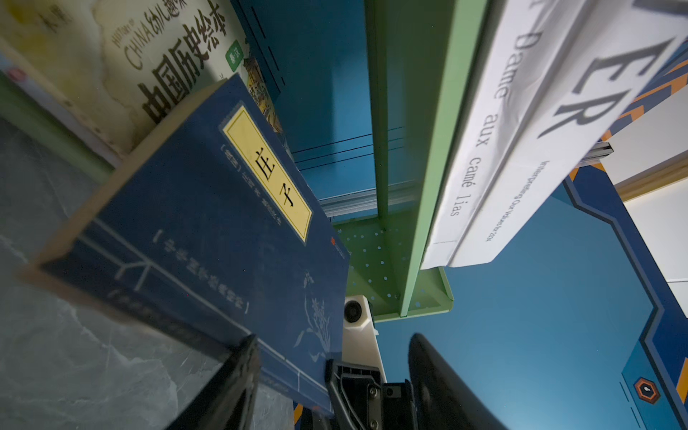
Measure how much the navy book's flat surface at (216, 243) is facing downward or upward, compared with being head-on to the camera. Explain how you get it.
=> Normal (right, down, forward): x=0.92, y=-0.23, z=-0.32
Result: 13° upward
